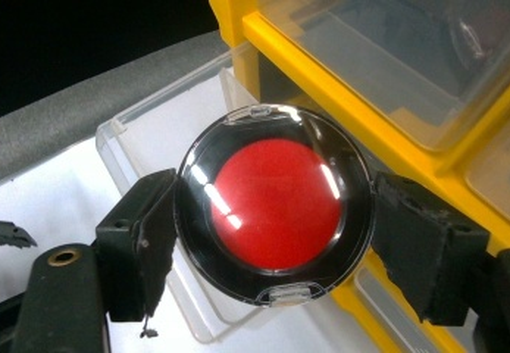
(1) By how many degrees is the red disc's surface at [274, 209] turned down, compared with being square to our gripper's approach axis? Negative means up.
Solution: -22
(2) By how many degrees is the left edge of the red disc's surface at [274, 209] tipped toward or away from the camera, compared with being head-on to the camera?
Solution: 5° toward
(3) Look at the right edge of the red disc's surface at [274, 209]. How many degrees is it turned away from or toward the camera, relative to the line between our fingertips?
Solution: 1° toward
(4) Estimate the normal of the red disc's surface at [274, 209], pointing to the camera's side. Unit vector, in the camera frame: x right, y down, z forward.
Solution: x=0.03, y=-0.06, z=-1.00
